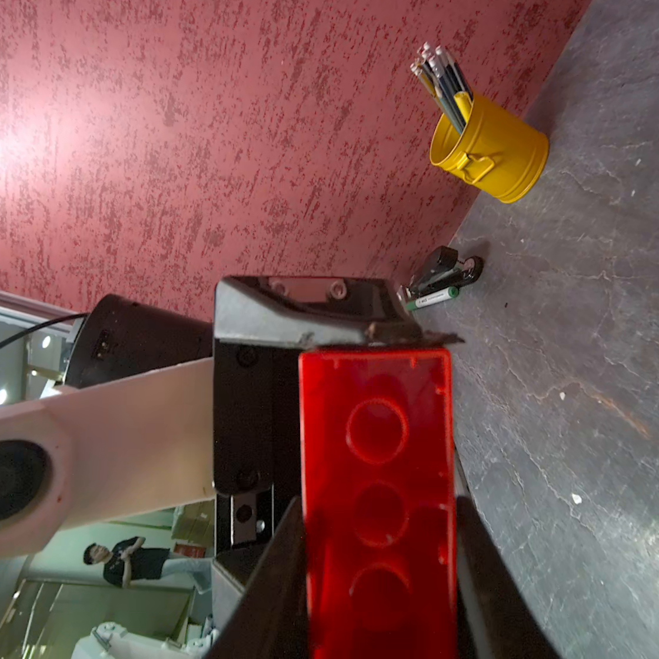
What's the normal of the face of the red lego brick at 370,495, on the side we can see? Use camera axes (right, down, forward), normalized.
x=-0.16, y=0.02, z=-0.99
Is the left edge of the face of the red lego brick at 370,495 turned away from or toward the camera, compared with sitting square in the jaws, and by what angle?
Away by 1°.
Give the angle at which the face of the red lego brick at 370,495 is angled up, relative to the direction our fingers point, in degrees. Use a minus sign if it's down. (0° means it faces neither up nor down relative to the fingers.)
30
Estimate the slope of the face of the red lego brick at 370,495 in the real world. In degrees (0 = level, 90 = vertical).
67°.
